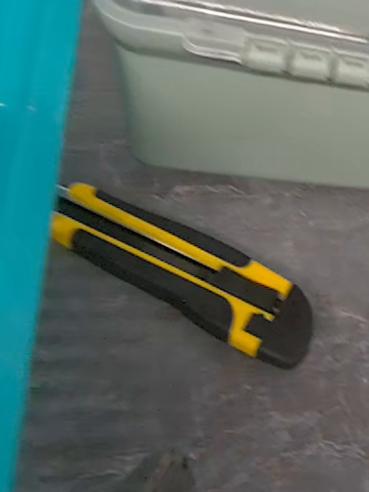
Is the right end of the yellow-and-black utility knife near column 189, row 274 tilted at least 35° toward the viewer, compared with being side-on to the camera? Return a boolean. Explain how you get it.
Ends: right column 311, row 343; left column 54, row 197
Axis, left to right (right, down, forward): [0.80, 0.46, -0.38]
Result: false
